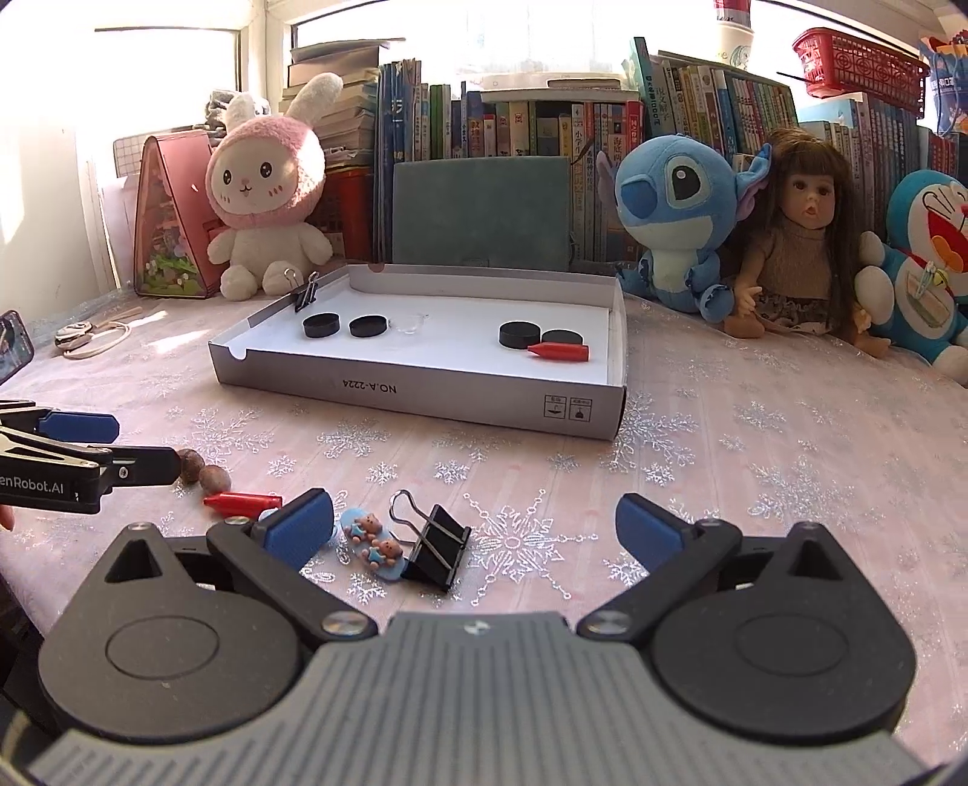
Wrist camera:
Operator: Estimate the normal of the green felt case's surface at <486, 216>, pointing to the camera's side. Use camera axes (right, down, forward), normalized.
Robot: (-0.24, 0.27, -0.93)
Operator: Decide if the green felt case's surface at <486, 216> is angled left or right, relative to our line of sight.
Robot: Left
